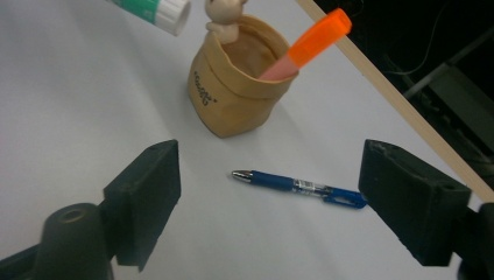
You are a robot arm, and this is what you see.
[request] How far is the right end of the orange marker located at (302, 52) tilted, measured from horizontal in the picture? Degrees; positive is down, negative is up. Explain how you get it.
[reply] Ends: right (347, 16); left (263, 84)
Result: -39
